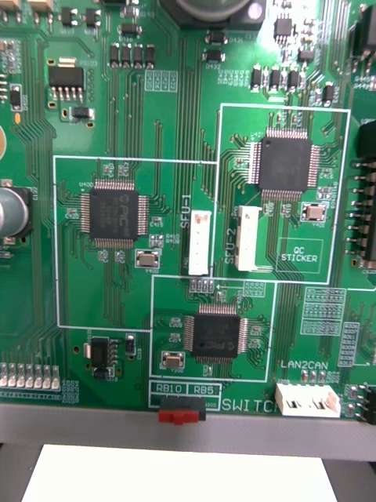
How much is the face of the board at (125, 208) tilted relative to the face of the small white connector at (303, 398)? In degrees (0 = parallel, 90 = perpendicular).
61°.

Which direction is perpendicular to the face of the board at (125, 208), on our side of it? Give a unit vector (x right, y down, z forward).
(-0.01, 0.17, -0.99)

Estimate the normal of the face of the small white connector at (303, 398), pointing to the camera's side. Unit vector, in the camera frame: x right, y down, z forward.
(0.04, -0.78, -0.63)

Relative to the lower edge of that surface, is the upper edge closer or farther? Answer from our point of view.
Farther.

